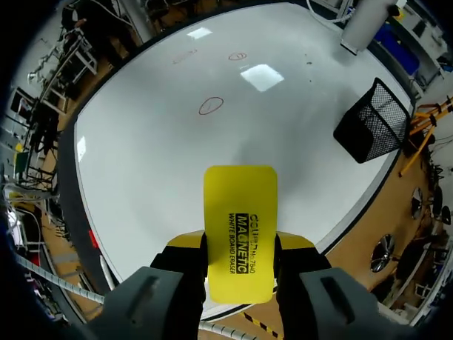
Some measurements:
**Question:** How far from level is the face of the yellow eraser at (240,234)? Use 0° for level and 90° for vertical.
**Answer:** 4°

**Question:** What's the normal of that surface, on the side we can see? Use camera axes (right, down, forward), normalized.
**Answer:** x=-0.05, y=-0.18, z=-0.98

